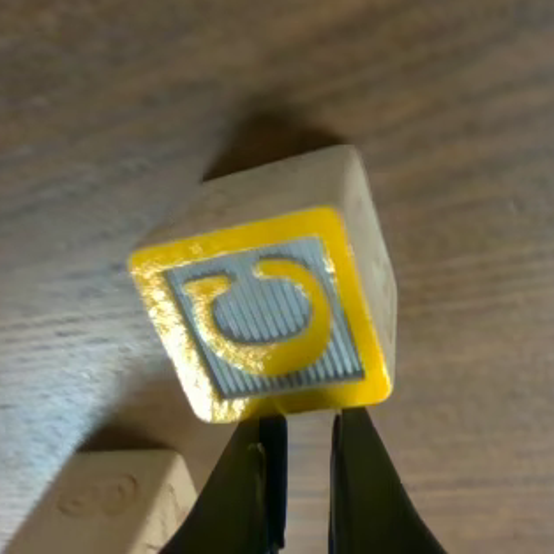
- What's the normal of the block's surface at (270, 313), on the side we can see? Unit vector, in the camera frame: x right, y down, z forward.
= (-0.20, 0.36, -0.91)
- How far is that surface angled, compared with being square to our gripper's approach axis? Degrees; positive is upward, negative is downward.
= 8
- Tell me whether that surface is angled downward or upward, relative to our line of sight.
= down
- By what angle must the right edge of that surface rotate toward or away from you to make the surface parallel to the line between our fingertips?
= turn it 10 deg away from me
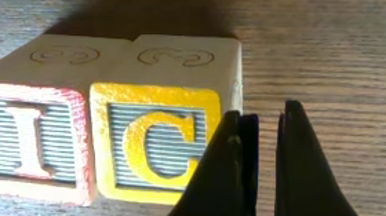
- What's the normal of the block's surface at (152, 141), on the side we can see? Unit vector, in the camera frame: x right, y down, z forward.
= (-0.24, 0.45, -0.86)
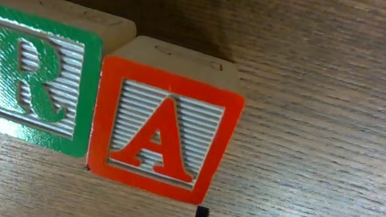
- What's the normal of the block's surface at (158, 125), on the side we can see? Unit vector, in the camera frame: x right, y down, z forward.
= (-0.04, 0.35, -0.94)
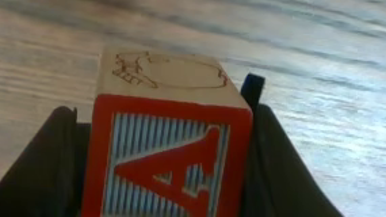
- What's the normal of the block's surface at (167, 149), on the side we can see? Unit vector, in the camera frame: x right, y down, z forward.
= (0.18, 0.42, -0.89)
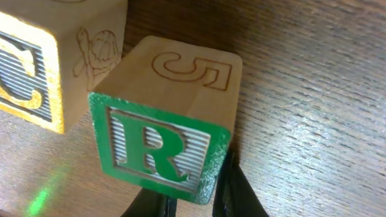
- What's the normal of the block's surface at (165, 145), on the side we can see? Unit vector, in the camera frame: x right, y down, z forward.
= (-0.22, 0.61, -0.76)
